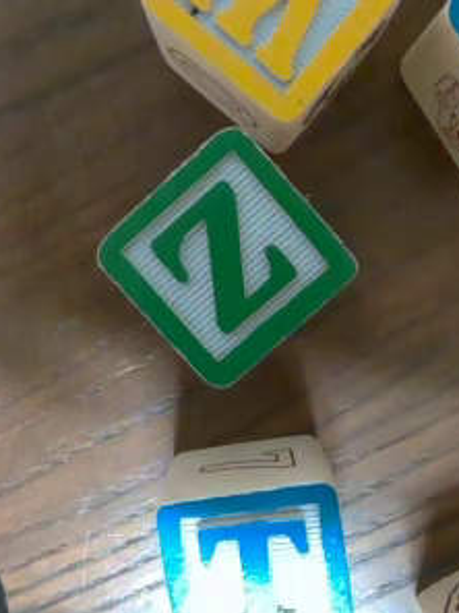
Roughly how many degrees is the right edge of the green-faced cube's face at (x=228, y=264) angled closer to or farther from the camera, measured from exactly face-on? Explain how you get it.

Normal (right, down, forward): (-0.03, 0.03, -1.00)
Result: 2 deg closer

